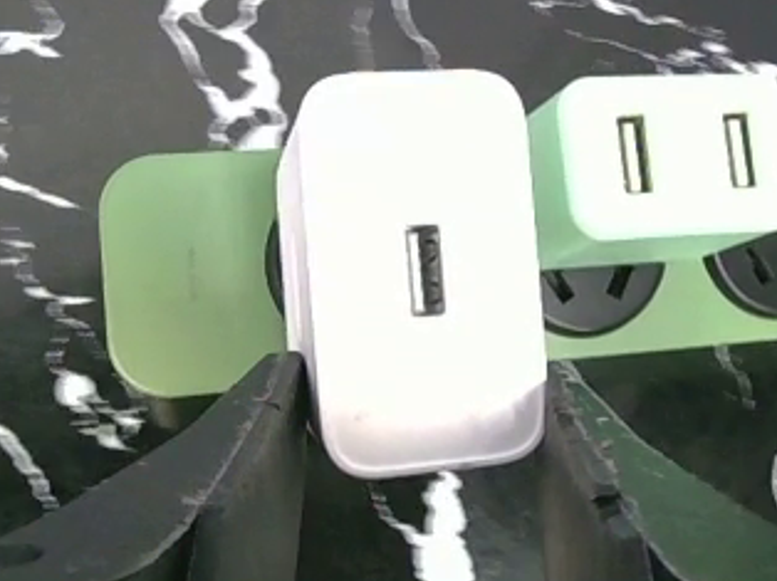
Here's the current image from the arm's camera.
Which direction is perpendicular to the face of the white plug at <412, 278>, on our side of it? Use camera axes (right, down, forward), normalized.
(0.13, -0.05, -0.99)

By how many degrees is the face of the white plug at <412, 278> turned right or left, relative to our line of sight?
right by 9°

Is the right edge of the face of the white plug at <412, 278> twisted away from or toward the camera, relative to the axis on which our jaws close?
away

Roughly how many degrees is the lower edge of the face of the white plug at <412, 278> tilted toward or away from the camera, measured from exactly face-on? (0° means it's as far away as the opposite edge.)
toward by 3°

